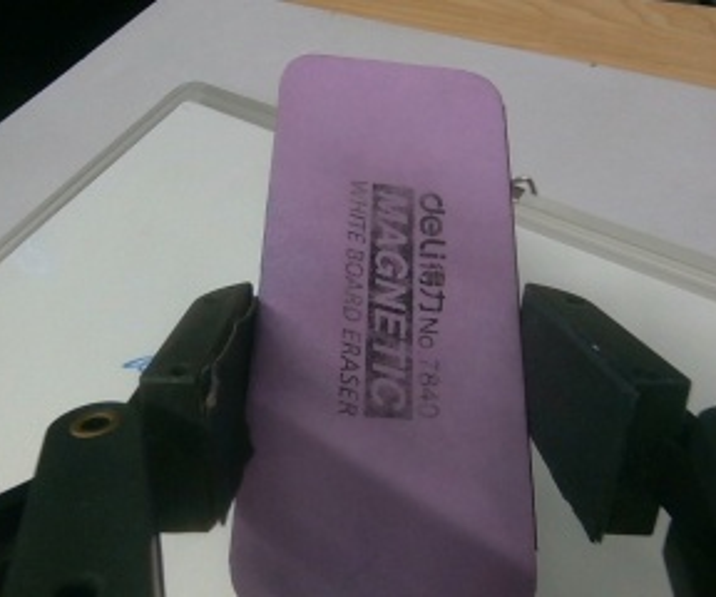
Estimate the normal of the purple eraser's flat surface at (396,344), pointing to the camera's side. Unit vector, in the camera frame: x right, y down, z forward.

[0.06, -0.31, -0.95]

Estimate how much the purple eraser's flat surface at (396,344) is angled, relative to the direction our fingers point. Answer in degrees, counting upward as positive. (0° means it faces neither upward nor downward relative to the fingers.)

36

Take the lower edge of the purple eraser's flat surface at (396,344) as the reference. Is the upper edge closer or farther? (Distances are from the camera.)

Farther

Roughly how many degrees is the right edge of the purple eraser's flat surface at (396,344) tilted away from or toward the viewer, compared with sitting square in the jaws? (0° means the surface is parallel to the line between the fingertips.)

0°

